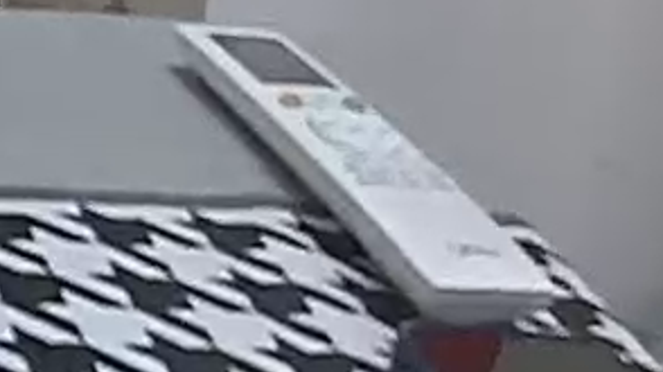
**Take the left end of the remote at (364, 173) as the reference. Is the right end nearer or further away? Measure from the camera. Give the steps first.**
Ends: right (530, 339); left (186, 18)
Axis, left to right (right, down, forward): [0.51, 0.44, -0.74]
Result: Nearer.

